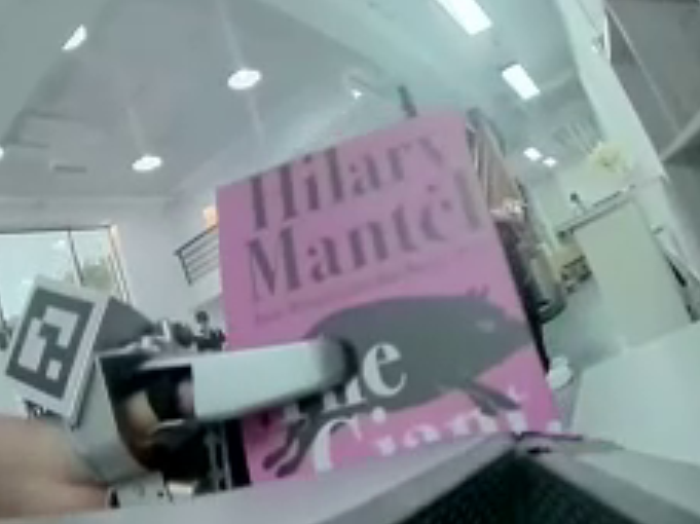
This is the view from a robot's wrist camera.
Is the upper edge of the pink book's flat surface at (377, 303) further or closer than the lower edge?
further

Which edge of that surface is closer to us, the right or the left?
right

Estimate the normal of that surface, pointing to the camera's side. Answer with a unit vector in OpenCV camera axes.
(-0.36, -0.26, -0.89)

